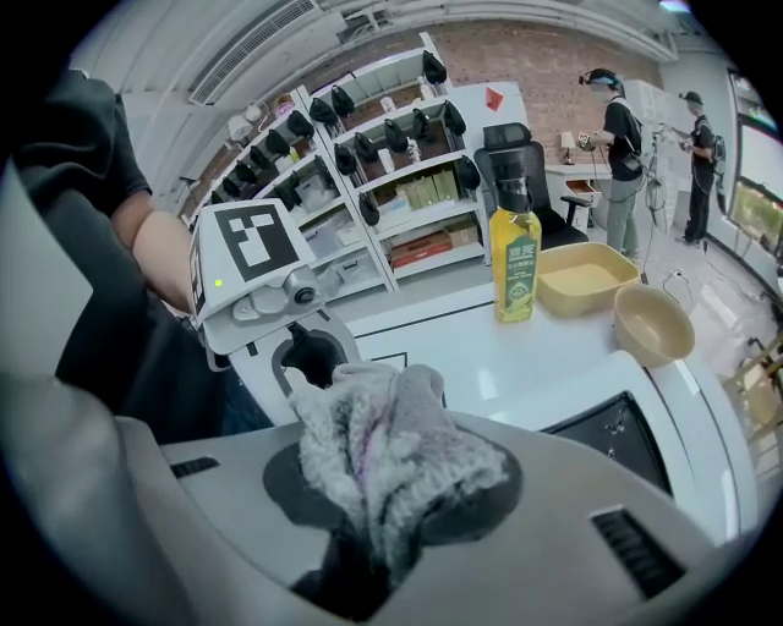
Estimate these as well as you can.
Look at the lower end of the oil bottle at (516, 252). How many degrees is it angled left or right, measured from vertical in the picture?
0 degrees.
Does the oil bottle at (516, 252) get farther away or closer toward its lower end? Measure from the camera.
Farther away.
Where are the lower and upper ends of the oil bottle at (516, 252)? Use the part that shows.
(512, 323) and (511, 177)
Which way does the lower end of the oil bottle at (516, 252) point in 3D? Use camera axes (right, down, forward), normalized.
[0.33, 0.76, 0.56]
